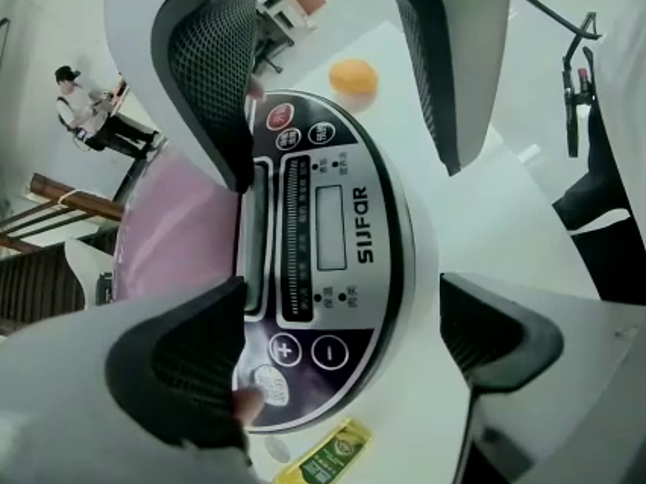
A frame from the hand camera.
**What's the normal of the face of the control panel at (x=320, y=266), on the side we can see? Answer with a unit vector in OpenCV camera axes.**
[-0.24, -0.10, -0.96]

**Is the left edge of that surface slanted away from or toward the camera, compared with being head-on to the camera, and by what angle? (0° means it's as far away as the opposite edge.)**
away from the camera by 15°

